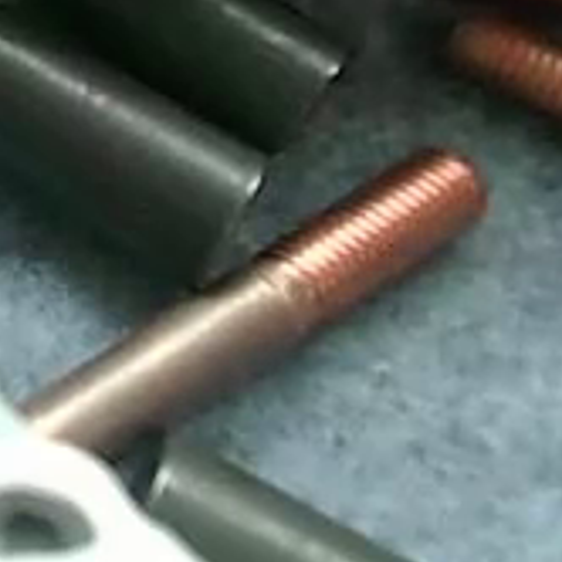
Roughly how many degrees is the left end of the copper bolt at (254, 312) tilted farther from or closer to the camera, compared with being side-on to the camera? Closer by 25 degrees.
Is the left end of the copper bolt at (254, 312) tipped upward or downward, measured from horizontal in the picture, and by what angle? Down by 33 degrees.
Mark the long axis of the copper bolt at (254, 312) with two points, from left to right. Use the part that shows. (46, 447) and (473, 168)
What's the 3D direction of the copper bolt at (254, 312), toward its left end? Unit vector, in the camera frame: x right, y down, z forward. x=-0.73, y=0.53, z=-0.43
